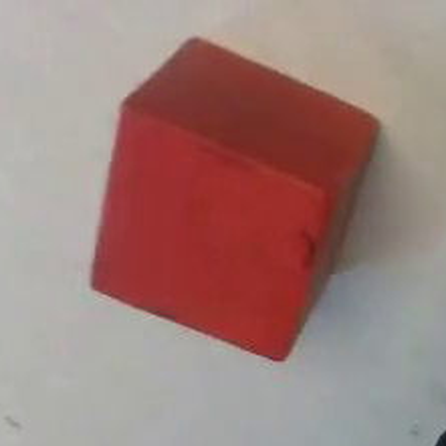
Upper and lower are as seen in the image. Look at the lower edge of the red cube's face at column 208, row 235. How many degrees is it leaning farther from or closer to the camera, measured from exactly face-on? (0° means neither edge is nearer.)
28° farther from the camera.

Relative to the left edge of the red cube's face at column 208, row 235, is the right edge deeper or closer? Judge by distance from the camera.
Closer.

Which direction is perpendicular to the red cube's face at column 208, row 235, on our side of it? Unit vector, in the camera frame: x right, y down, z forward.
[-0.29, 0.44, -0.85]

